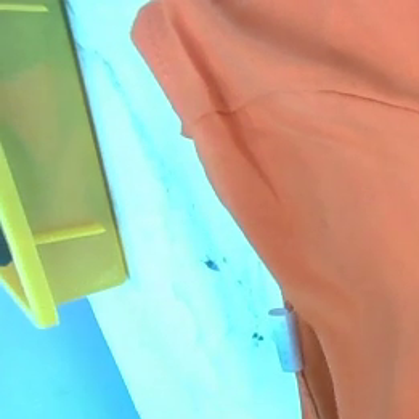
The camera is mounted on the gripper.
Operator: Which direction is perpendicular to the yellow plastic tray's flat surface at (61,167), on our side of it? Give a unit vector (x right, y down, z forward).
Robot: (0.60, 0.24, -0.76)
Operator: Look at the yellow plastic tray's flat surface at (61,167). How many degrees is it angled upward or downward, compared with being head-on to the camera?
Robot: downward by 13°
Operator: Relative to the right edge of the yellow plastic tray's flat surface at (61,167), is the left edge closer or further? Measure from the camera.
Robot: closer
